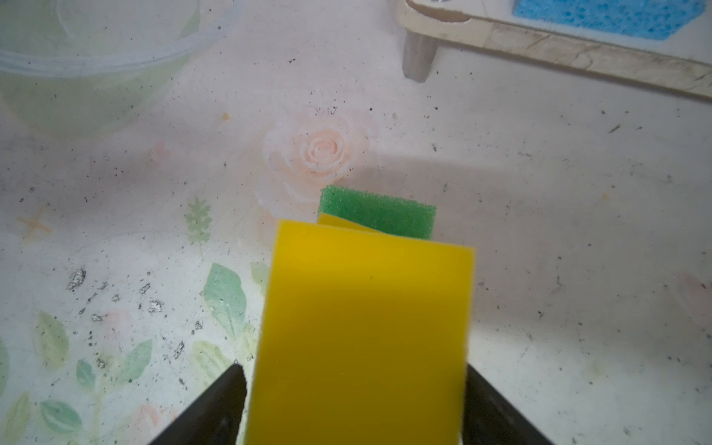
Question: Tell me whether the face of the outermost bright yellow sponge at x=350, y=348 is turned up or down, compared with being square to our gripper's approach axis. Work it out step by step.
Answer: Normal (right, down, forward): x=0.00, y=-0.16, z=-0.99
Fingers: x=-0.04, y=-0.41, z=0.91
Result: up

